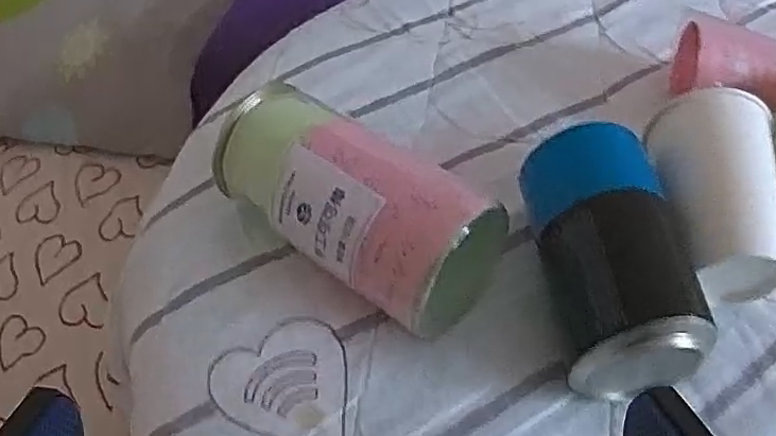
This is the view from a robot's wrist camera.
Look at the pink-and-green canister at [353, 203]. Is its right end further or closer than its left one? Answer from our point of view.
closer
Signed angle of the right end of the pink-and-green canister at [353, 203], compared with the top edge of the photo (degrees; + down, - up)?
37
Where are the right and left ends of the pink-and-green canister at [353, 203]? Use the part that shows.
[480, 298] and [226, 108]
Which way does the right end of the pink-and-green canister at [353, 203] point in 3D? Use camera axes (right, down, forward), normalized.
(0.73, 0.54, -0.42)
